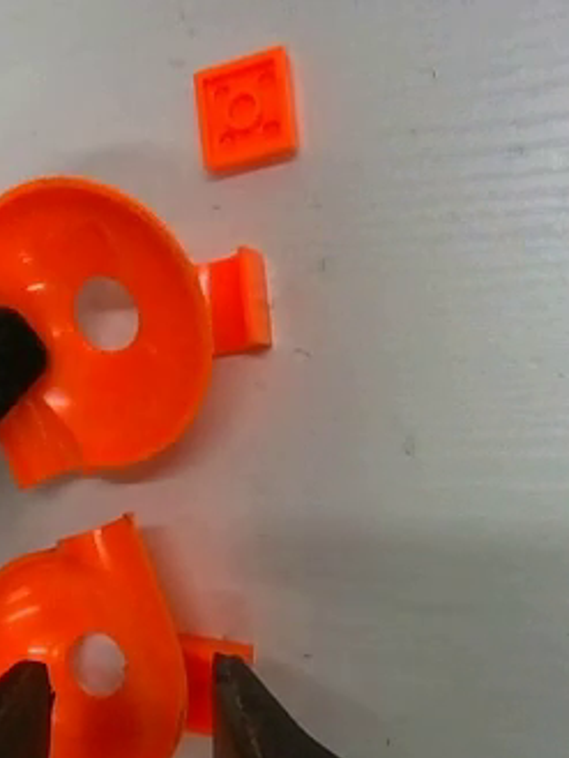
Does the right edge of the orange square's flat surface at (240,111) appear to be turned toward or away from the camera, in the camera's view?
toward the camera
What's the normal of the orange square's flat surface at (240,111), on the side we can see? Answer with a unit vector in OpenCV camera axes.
x=-0.30, y=-0.04, z=-0.95
